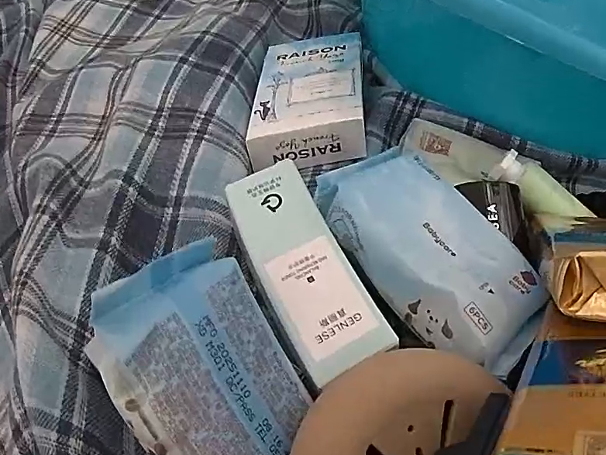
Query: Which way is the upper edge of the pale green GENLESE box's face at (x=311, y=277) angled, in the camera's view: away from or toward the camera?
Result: away
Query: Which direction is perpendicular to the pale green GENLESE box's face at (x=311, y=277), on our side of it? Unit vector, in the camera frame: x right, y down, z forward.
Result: [-0.06, -0.60, -0.80]
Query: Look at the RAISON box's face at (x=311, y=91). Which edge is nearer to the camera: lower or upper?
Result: lower
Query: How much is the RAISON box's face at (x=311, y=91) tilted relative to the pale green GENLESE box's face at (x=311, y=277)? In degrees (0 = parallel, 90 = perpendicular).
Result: 10 degrees
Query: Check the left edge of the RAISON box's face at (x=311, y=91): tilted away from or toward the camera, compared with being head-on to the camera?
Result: away
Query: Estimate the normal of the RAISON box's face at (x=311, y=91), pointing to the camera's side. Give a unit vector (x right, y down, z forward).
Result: [-0.22, -0.65, -0.73]
